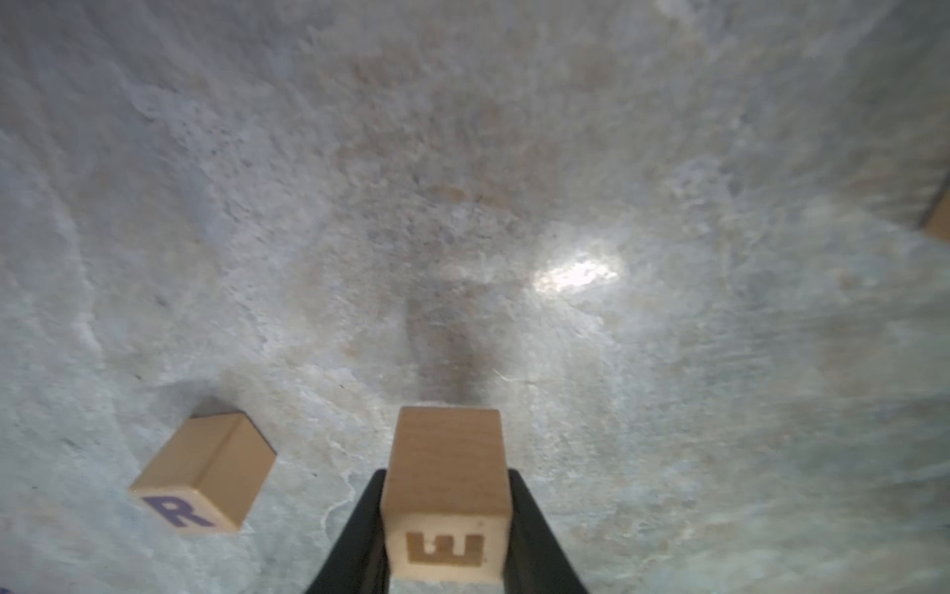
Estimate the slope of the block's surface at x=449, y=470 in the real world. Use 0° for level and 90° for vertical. 88 degrees
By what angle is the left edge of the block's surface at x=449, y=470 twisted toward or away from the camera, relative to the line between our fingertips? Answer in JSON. {"direction": "none", "degrees": 0}
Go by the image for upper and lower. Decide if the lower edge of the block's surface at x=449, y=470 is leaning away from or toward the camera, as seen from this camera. toward
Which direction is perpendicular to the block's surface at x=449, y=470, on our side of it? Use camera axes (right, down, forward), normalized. (0.03, -0.82, -0.57)
